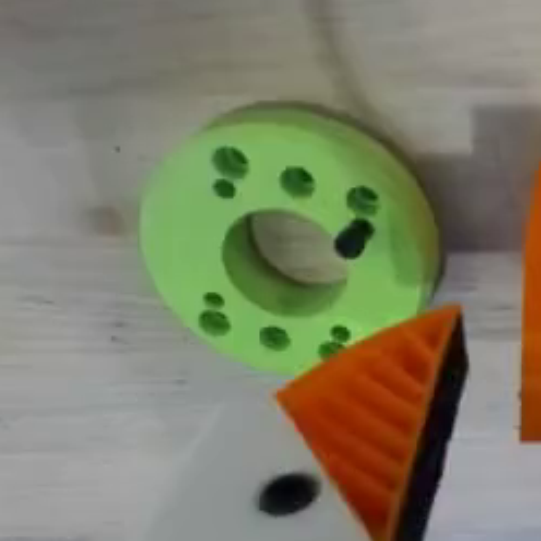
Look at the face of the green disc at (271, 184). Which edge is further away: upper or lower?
The lower edge
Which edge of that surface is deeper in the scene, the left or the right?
The left edge
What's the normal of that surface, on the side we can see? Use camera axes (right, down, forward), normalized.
[-0.34, 0.47, -0.82]
